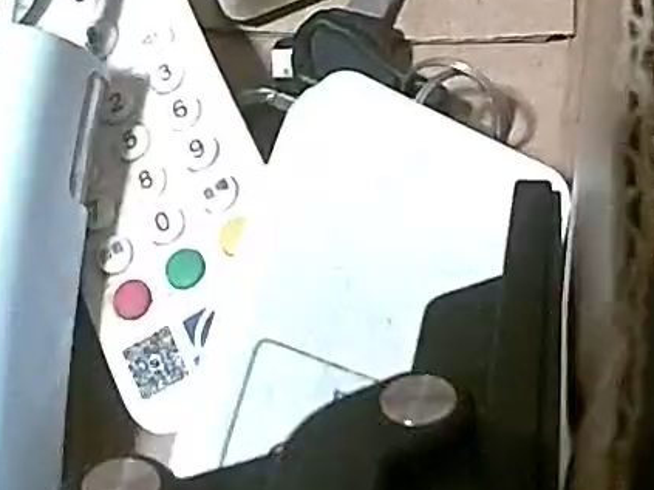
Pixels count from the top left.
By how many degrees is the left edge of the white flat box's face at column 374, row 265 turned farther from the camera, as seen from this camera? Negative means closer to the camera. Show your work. Normal (right, down, forward): [0.04, -0.26, -0.96]
Result: -5
